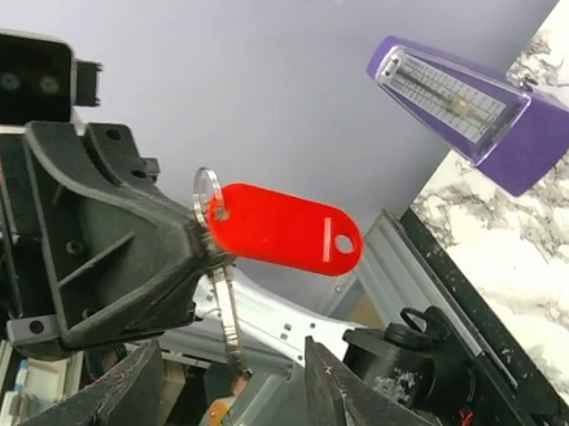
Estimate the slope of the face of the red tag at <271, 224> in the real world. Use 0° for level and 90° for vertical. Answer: 61 deg.
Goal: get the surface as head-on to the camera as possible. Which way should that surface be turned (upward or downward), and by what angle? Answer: Turn it down by 23 deg.
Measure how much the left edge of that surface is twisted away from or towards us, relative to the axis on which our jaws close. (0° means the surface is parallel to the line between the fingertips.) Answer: Away by 1 deg.
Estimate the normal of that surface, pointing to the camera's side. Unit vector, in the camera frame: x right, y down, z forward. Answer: x=0.03, y=-0.41, z=-0.91
